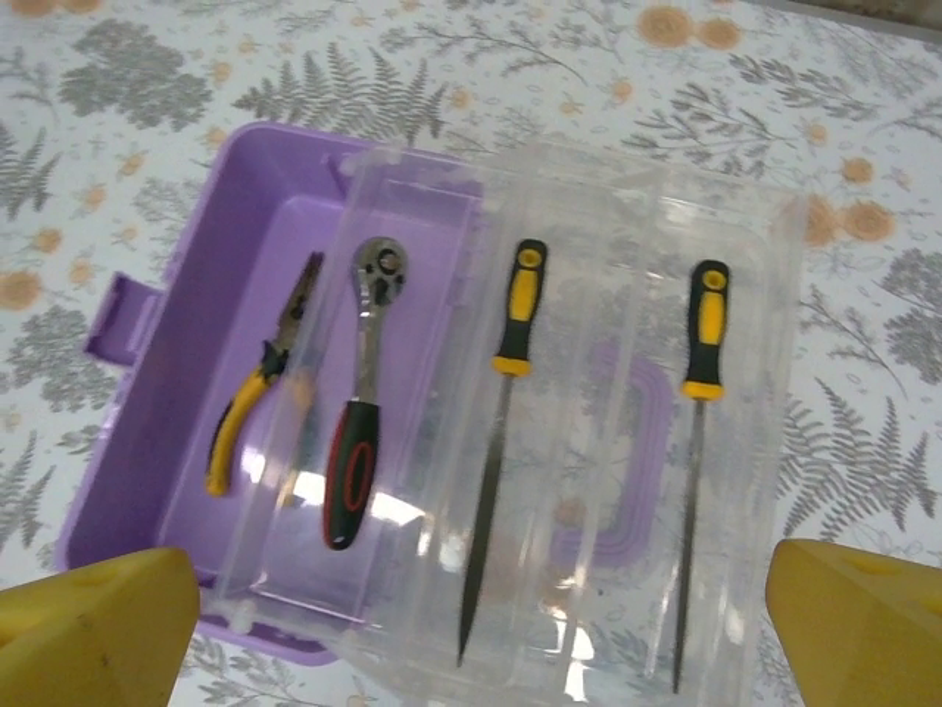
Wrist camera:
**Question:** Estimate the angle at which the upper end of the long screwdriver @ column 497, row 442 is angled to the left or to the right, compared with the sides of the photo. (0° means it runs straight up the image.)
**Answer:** right by 10°

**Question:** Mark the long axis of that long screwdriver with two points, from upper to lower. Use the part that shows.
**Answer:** column 533, row 239 and column 457, row 666

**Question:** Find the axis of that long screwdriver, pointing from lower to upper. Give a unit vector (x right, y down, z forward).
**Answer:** (0.19, -0.96, 0.19)

